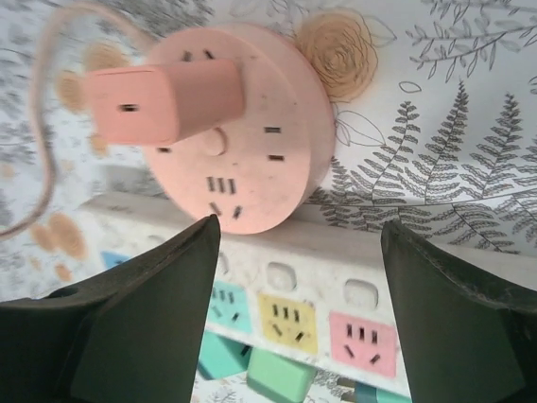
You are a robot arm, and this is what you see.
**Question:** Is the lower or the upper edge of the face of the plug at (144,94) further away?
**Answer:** lower

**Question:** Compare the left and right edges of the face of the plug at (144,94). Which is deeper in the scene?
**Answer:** left

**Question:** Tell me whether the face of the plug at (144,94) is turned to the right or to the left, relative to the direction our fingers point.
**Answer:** left

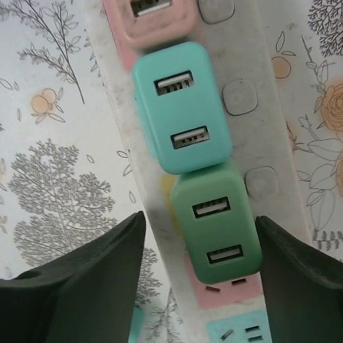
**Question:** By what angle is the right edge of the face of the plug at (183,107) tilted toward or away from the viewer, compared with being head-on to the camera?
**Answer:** 5° toward

